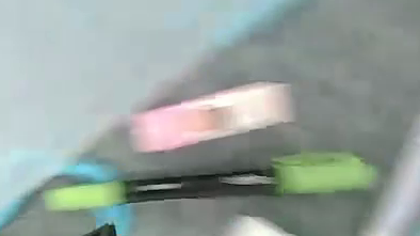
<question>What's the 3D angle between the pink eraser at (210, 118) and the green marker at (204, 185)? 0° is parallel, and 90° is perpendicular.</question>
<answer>9°</answer>
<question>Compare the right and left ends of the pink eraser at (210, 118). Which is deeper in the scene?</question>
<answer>The right end</answer>
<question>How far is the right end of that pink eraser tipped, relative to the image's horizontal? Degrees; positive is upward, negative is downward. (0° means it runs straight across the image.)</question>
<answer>14</answer>
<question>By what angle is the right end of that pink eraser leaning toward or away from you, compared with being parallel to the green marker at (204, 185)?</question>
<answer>0°</answer>
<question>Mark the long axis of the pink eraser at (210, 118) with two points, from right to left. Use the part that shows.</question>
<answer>(292, 98) and (131, 138)</answer>
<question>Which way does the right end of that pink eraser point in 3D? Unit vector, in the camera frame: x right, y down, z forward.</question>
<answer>[0.95, -0.23, 0.23]</answer>
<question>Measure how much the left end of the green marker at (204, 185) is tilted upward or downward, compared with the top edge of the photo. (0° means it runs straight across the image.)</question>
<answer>Downward by 6°</answer>
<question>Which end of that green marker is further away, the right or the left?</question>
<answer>The right end</answer>
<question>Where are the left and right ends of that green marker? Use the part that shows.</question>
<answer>(44, 201) and (375, 169)</answer>
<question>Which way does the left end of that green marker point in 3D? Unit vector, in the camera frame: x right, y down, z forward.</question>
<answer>[-0.97, 0.07, -0.23]</answer>
